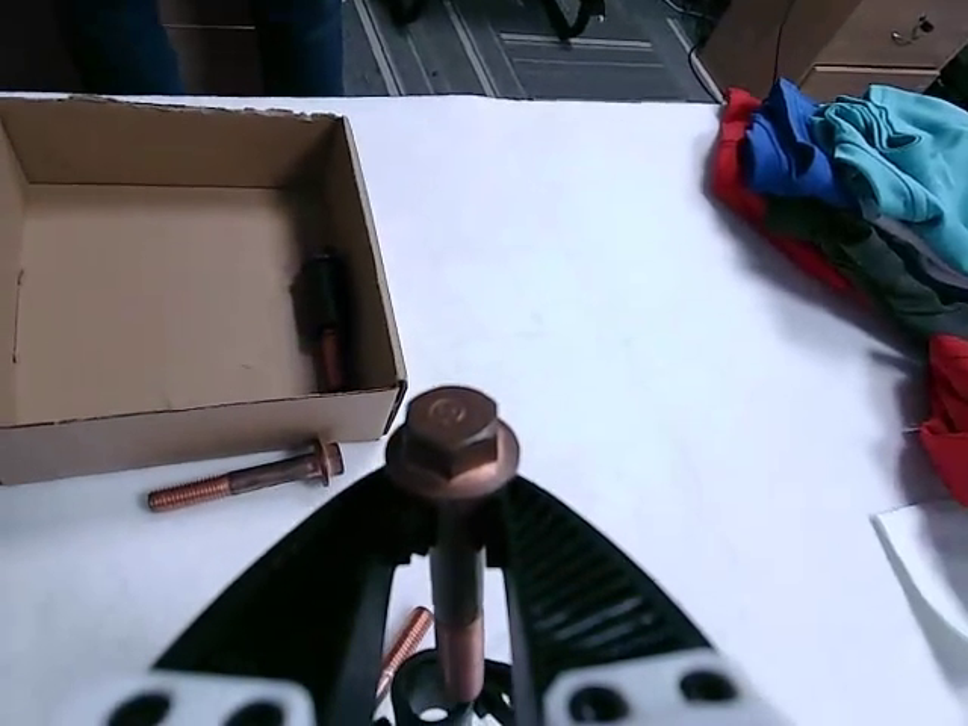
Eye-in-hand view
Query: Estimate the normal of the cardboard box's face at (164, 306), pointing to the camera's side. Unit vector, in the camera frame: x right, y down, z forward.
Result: [0.29, -0.49, -0.82]
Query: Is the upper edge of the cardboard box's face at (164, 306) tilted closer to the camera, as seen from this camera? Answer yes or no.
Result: no
